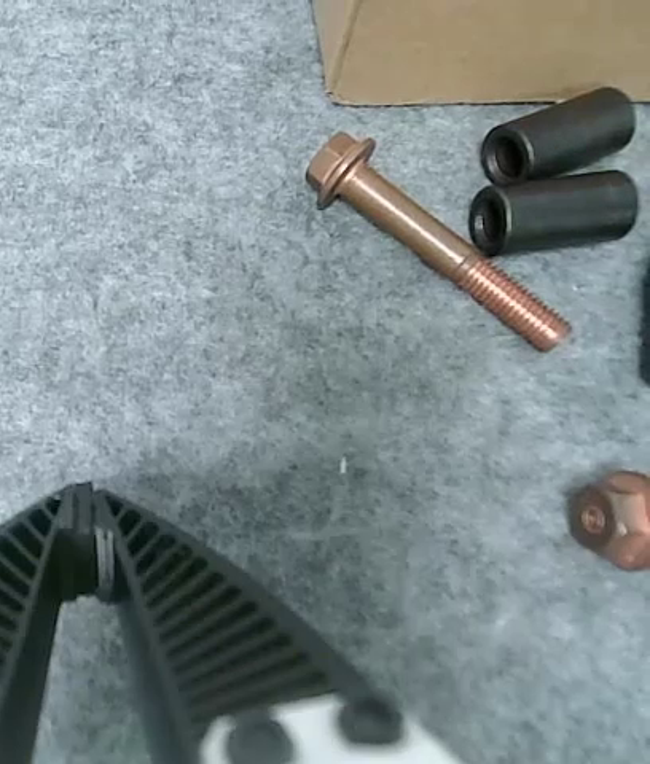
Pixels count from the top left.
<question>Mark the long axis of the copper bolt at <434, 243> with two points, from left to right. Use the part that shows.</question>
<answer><318, 151> and <559, 342></answer>
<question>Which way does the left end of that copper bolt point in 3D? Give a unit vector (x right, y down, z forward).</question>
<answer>(-0.74, -0.68, 0.04)</answer>
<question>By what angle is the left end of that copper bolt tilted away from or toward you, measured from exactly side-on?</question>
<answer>4 deg away from me</answer>
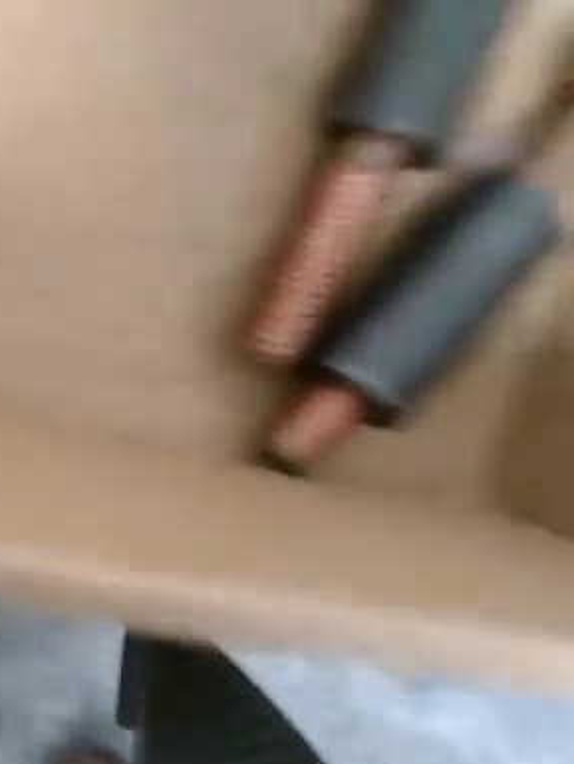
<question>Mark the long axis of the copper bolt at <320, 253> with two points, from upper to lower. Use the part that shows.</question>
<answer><379, 133> and <265, 363></answer>
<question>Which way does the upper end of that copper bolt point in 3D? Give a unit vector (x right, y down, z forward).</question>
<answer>(0.41, -0.91, -0.04)</answer>
